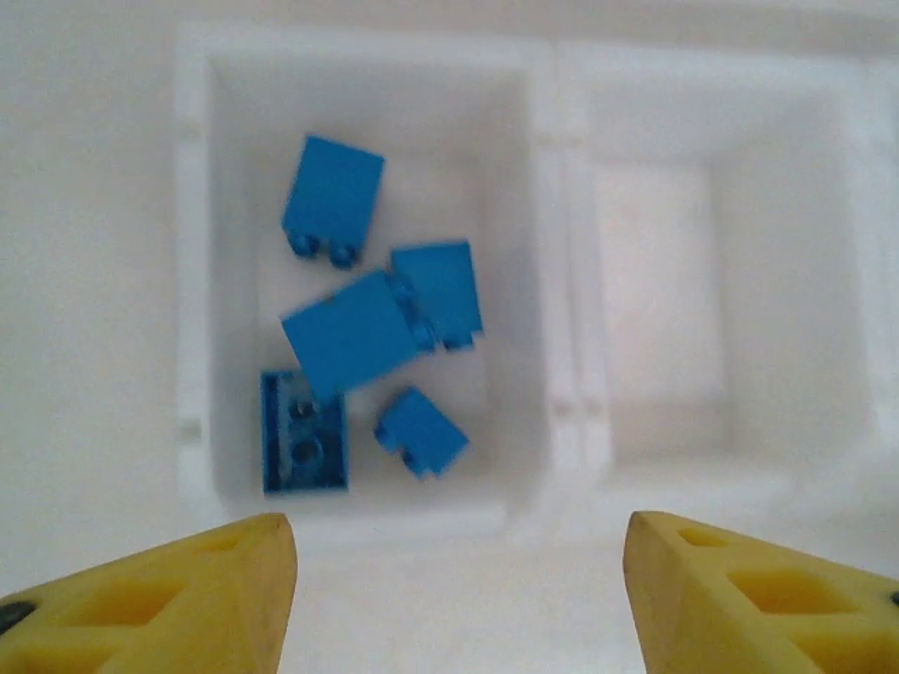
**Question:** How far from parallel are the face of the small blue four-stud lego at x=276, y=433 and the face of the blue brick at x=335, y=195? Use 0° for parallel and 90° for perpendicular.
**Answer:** 2 deg

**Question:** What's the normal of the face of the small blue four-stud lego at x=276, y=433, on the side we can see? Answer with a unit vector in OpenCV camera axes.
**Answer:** (0.22, -0.11, -0.97)

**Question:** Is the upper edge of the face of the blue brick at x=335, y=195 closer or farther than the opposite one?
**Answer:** Farther

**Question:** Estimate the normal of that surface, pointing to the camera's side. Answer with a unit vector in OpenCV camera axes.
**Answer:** (0.21, -0.07, -0.97)

